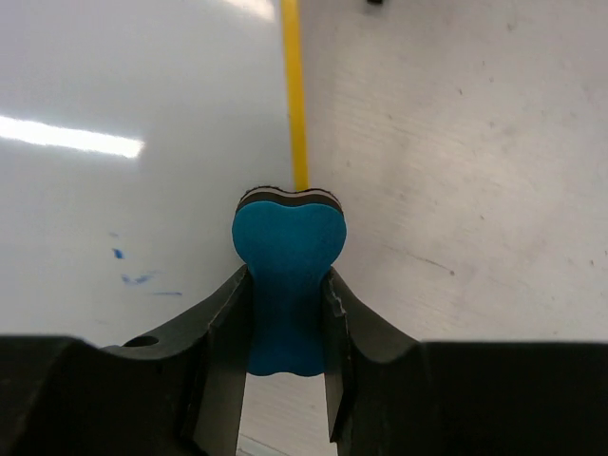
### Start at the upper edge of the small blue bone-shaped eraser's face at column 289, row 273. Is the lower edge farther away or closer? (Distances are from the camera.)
Farther away.

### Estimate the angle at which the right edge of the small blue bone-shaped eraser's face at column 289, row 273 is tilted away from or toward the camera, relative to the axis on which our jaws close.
Toward by 1 degree.

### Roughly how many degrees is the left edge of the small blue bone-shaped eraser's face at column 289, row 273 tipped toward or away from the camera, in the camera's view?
Away by 4 degrees.

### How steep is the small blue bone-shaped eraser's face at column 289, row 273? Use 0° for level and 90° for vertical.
9 degrees.

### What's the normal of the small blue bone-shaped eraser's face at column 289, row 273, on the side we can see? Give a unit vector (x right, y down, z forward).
[-0.03, 0.24, -0.97]

